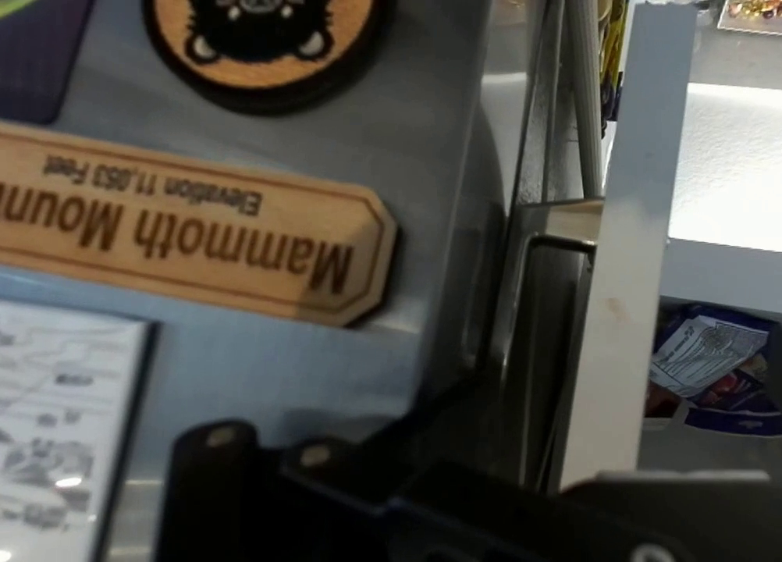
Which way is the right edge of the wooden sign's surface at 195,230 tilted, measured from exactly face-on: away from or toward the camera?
toward

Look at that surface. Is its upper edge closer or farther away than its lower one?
farther away

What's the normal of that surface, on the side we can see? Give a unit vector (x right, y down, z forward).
(-0.22, -0.15, -0.96)

